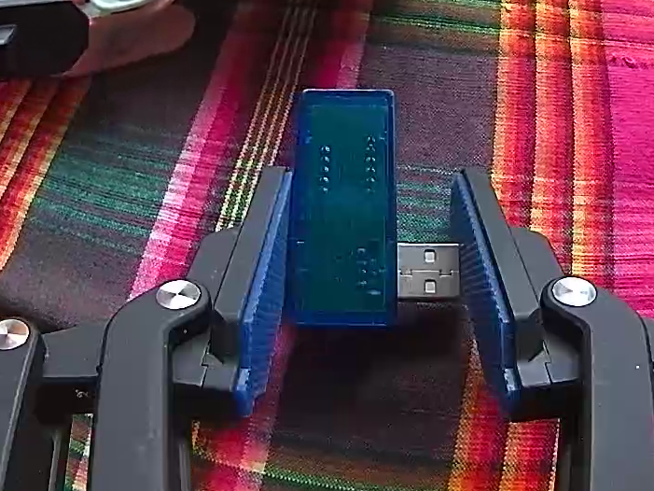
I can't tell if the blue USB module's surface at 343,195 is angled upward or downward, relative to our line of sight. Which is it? Upward
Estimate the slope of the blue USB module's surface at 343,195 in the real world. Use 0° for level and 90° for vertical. 6 deg
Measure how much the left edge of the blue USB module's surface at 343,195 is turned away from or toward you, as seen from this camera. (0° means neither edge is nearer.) Away from me by 9 deg
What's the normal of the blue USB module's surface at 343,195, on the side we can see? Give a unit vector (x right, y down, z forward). (-0.18, -0.26, -0.95)
